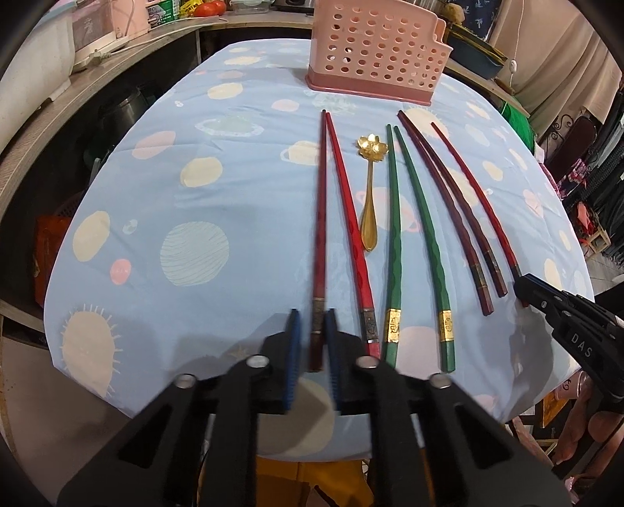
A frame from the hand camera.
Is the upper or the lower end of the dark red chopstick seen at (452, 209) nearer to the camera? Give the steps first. Ends: upper (397, 112); lower (488, 314)
Axis, lower to upper (right, down, forward): x=-0.10, y=-0.89, z=0.44
Result: The lower end
